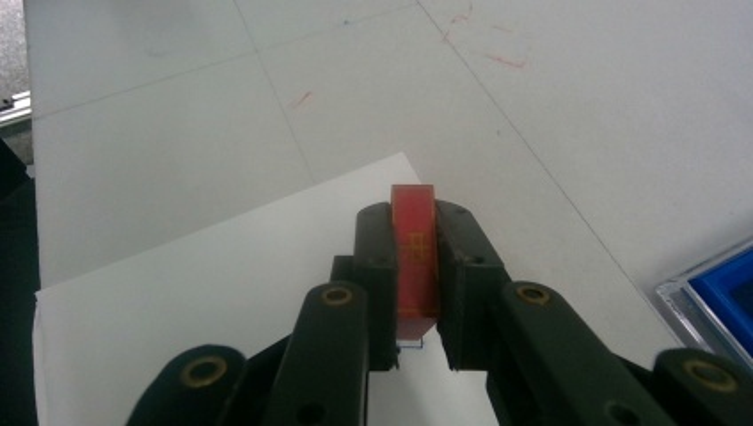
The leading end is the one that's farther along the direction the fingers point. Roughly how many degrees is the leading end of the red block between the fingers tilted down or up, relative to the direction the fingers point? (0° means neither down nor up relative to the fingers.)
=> up by 45°
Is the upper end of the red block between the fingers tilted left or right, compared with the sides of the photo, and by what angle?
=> left by 3°
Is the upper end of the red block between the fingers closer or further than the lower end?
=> further
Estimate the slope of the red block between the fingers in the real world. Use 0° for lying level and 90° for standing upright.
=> 1°
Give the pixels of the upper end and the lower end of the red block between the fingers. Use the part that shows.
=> (412, 185) and (419, 339)
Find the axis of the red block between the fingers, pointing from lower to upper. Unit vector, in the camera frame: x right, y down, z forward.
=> x=0.00, y=-0.89, z=0.46
